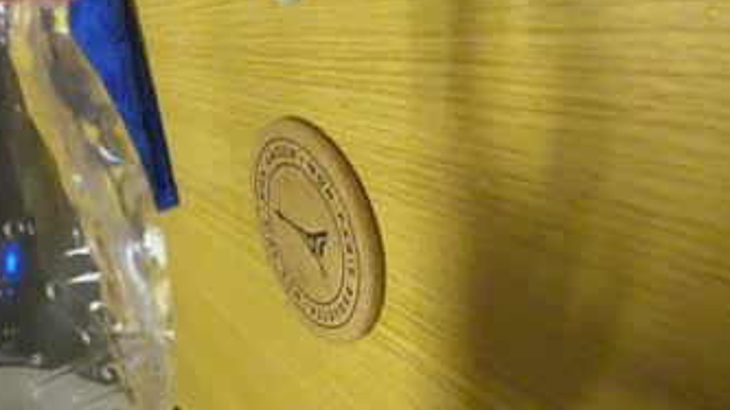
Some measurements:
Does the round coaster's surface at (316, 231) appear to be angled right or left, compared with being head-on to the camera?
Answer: left
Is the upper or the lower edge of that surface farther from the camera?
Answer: lower
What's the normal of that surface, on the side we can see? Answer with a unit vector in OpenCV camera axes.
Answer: x=-0.80, y=0.31, z=-0.51
